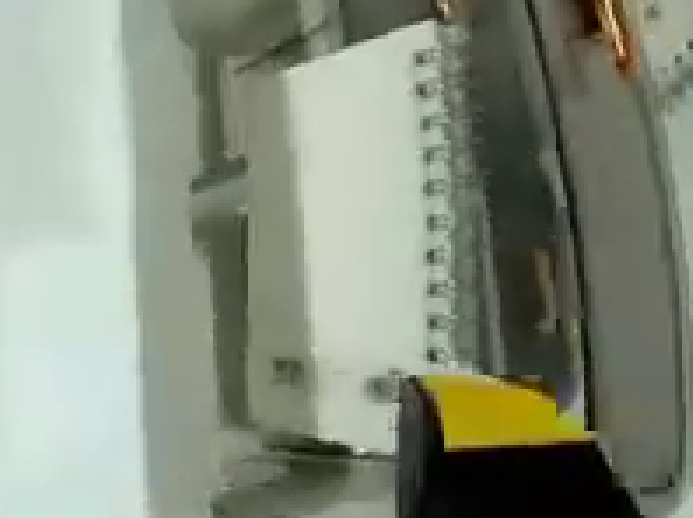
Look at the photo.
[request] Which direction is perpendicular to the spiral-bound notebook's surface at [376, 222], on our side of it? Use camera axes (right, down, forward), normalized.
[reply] [-0.63, 0.03, -0.78]
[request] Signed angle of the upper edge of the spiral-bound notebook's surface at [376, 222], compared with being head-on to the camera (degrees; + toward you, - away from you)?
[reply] 0
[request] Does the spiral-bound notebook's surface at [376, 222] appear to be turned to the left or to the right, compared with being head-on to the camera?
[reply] to the left
